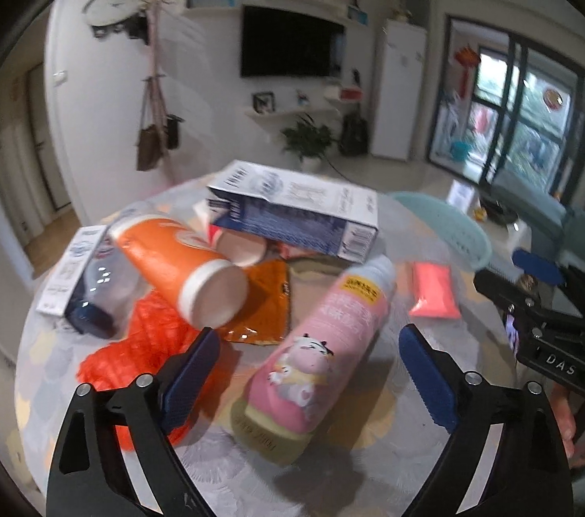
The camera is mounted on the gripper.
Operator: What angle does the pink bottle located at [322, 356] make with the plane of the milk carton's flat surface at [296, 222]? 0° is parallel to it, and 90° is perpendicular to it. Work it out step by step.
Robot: Ends: lower [248, 450]; upper [387, 255]
Axis, upper to lower (right, down, forward): (-0.59, 0.54, -0.60)
Other normal: (-0.28, 0.64, -0.72)
Result: 70°
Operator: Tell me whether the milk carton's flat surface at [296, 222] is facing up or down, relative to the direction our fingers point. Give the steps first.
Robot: Normal (right, down, forward): (-0.28, 0.64, -0.72)
Fingers: (0.06, -0.25, 0.97)
Result: Down
